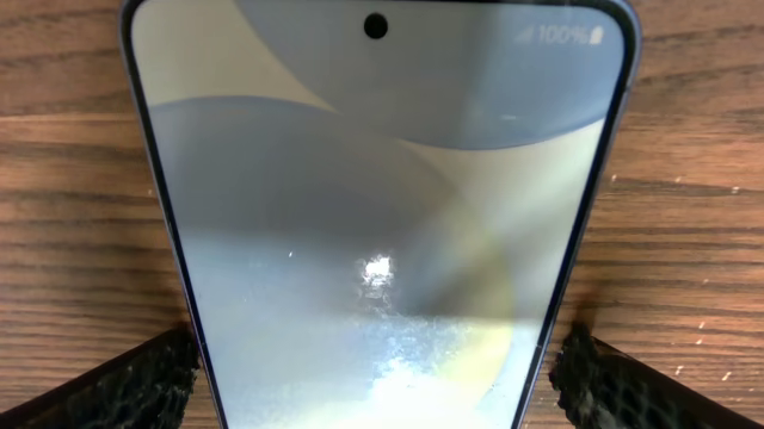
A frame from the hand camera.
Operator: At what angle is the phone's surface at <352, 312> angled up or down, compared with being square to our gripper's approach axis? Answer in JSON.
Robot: {"direction": "down", "degrees": 2}
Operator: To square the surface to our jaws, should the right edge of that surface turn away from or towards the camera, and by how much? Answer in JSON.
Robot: {"turn": "away", "degrees": 1}
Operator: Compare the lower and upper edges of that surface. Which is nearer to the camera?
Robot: Upper
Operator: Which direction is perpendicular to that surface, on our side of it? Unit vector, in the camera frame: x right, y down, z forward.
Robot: [-0.02, 0.47, -0.88]
